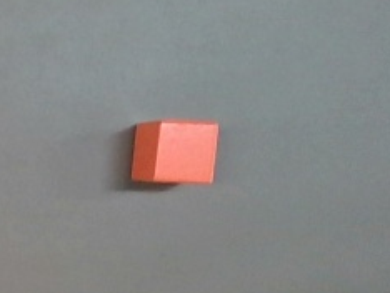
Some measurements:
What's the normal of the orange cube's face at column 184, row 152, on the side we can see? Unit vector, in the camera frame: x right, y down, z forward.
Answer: (0.44, -0.02, -0.90)
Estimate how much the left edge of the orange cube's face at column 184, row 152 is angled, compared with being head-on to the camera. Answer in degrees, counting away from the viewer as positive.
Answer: -25
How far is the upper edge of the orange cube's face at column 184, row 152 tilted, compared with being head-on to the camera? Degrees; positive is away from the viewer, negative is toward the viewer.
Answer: 1
